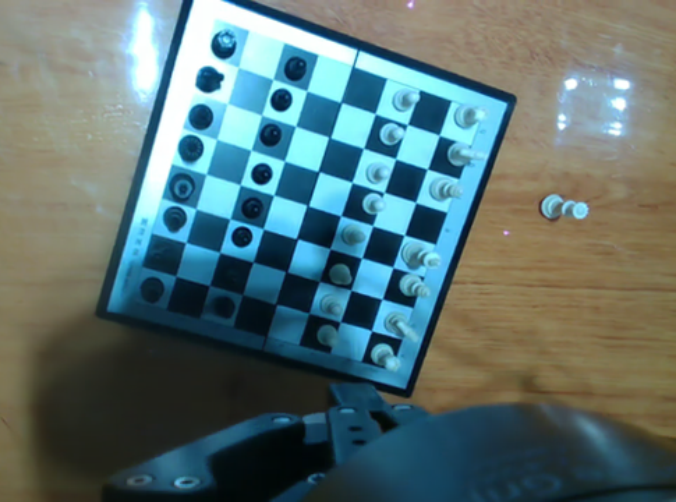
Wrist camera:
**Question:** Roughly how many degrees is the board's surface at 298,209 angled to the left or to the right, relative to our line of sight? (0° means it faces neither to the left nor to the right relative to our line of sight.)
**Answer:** right by 12 deg

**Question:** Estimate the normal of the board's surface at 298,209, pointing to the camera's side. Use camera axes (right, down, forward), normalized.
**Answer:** [0.27, 0.16, -0.95]

